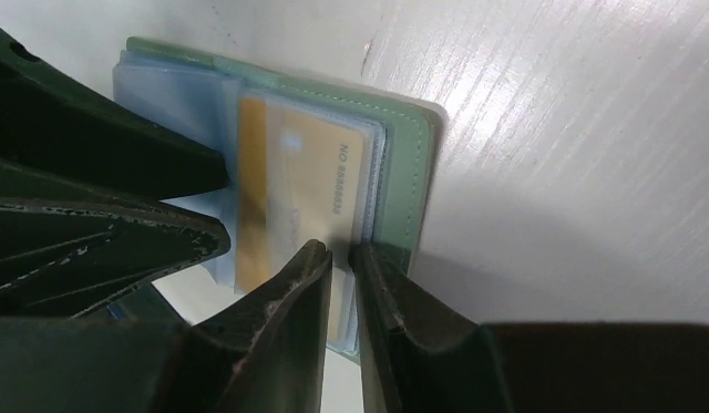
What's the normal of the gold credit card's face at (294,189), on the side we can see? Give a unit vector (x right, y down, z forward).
[-0.56, 0.27, -0.79]
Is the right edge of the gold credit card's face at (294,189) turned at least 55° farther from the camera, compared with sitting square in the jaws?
Nope.
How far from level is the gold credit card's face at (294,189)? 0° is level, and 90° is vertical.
2°.
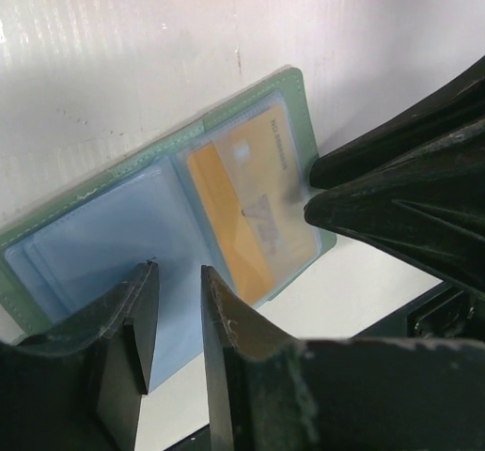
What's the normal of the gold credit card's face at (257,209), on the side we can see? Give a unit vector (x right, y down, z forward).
[0.60, 0.23, -0.76]
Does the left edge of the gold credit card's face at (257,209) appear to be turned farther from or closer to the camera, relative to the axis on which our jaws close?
Closer.
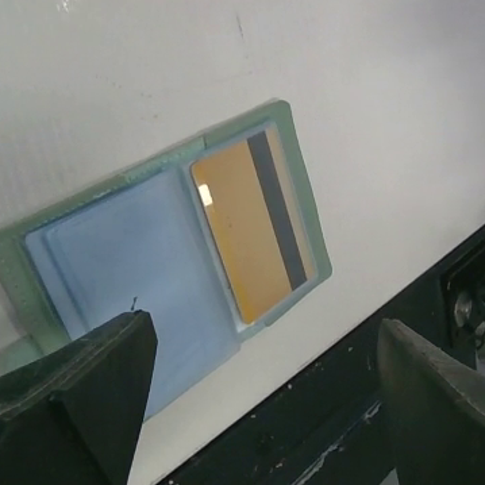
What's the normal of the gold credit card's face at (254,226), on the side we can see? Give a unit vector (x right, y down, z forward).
[0.67, 0.09, -0.74]
